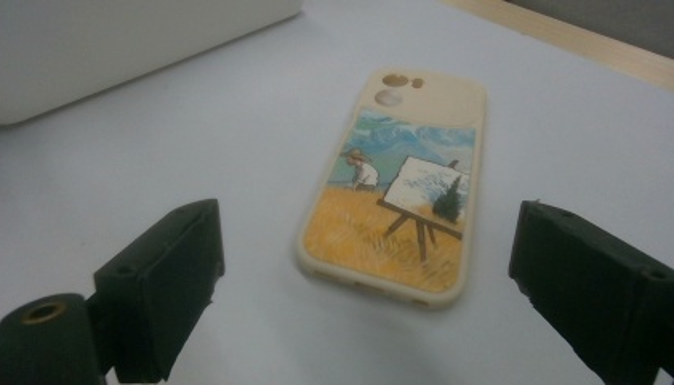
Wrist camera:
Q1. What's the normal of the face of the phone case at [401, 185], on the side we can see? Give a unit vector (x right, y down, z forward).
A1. x=-0.01, y=-0.62, z=-0.78

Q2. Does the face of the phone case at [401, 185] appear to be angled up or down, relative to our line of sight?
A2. Up

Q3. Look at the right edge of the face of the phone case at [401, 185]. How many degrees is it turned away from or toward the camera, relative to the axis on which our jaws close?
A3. 2° toward the camera

